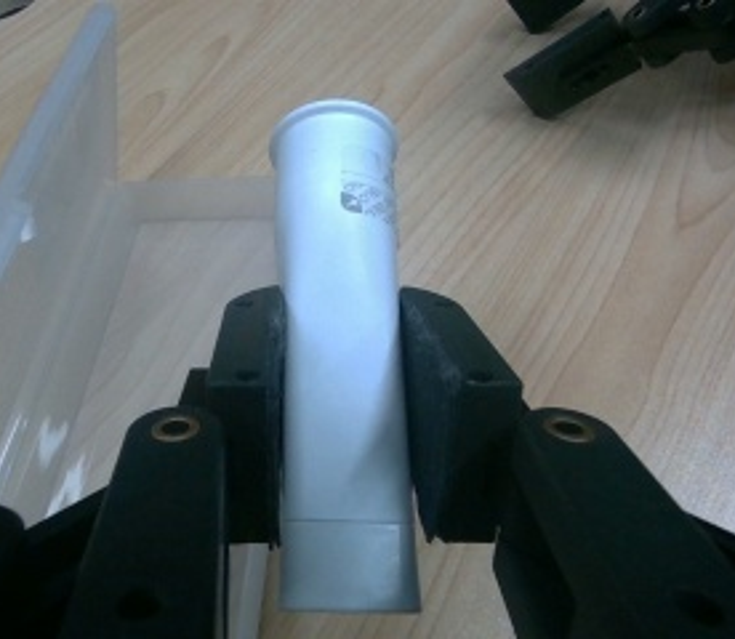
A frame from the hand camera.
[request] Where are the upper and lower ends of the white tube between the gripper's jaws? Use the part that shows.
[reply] (334, 101) and (350, 611)
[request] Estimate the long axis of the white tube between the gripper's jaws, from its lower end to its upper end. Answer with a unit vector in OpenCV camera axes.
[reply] (-0.04, -0.94, 0.34)
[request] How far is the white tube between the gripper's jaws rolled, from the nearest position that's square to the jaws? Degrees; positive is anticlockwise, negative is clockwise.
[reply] 0
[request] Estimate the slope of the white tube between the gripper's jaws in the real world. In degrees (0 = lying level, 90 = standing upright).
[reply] 13°
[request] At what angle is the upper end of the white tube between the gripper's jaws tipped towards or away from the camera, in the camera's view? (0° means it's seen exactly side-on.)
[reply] away by 20°
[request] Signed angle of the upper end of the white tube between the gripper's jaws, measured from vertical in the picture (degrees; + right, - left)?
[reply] -2
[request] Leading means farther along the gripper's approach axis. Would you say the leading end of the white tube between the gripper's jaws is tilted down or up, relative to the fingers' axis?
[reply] up
